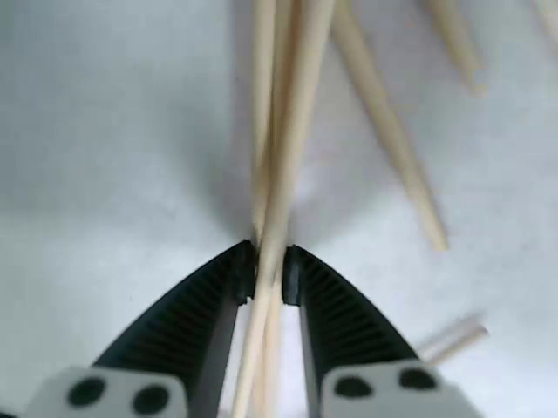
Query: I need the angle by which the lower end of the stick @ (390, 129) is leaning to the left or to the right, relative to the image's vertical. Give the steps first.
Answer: Ends: lower (445, 249); upper (332, 4)
Result: 25° to the right
